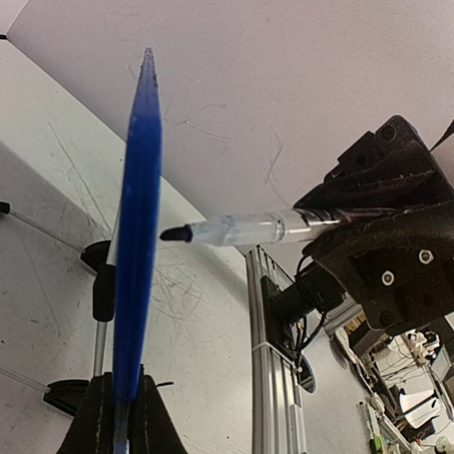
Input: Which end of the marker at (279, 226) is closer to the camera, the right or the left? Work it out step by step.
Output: Ends: left (161, 240); right (398, 210)
Axis, right to left (right, down, forward): (-0.86, 0.09, -0.51)
Result: Left
